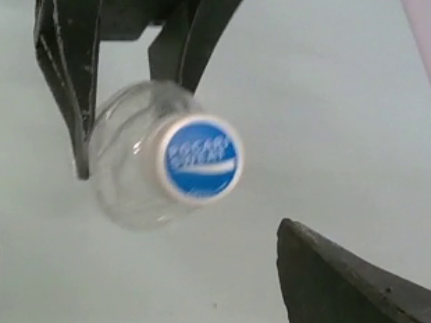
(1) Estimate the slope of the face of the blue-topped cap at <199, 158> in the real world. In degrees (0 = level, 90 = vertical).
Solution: 29 deg.
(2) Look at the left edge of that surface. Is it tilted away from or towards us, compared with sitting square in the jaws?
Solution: Towards us.
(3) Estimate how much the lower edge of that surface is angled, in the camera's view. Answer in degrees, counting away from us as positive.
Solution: 3
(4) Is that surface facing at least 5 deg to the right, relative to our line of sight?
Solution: Yep.
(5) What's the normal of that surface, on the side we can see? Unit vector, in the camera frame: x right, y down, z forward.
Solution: (0.42, 0.06, -0.91)
